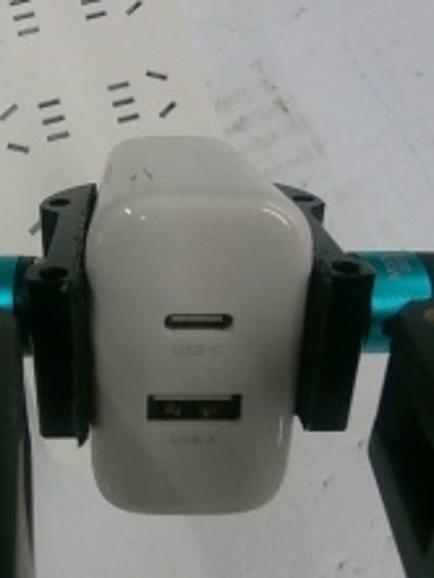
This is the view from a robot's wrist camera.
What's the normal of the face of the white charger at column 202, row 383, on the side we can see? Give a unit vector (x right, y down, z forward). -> [0.14, 0.37, -0.92]
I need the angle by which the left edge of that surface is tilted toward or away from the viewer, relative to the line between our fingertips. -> 0°
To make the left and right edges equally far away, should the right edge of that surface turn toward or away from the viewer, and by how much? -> turn it 8° toward the viewer
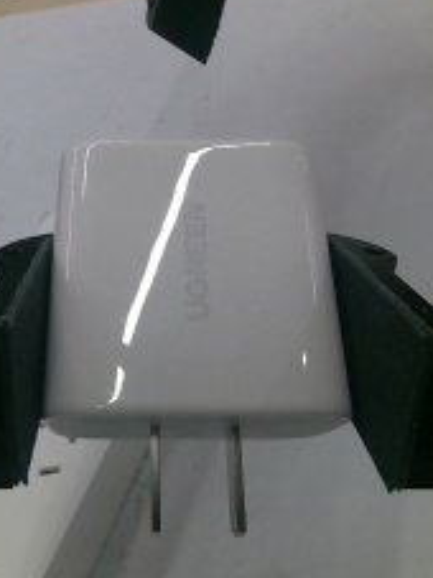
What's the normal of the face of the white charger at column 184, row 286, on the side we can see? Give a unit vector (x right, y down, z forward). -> [0.09, -0.39, -0.91]
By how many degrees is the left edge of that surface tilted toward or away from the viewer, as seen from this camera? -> 2° toward
